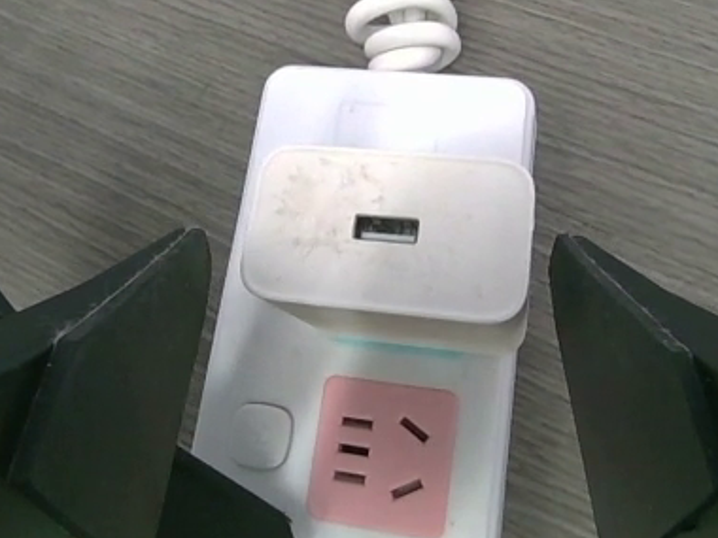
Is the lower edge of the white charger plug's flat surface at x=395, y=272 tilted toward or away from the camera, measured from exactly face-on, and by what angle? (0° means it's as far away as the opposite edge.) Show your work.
Normal (right, down, forward): (-0.21, -0.14, -0.97)
Result: toward the camera by 8°
